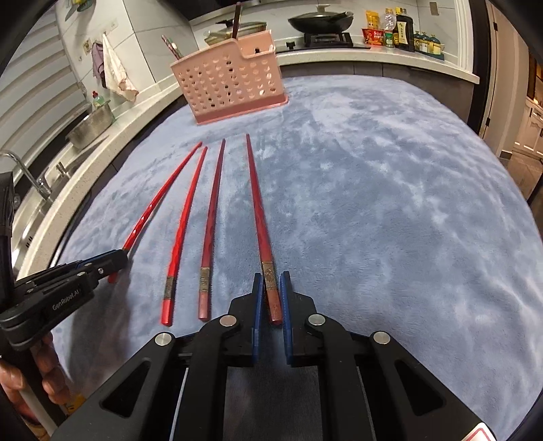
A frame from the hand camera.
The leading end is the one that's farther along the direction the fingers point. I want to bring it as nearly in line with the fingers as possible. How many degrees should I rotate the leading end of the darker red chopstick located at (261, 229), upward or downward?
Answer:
turn it downward by 34°
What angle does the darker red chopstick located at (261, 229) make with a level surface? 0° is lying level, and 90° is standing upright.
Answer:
2°
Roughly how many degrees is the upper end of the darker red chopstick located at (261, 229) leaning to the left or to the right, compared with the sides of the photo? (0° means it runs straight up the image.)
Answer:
to the left by 9°
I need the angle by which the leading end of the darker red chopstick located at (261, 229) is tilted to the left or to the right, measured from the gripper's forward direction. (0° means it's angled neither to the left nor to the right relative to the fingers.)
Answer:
to the left by 11°
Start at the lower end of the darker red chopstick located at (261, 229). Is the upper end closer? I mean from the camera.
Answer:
no
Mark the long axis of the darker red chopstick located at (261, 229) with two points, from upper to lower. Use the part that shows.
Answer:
(247, 134) and (277, 324)
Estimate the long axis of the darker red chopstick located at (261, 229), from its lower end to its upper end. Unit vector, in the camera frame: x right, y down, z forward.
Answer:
x=-0.15, y=-0.72, z=0.68
